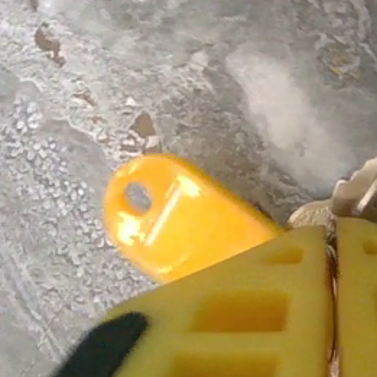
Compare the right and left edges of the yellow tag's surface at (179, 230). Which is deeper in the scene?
Left.
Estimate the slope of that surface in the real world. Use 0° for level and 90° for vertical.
7 deg.
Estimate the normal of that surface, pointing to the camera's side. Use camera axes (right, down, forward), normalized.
[-0.52, 0.04, -0.85]
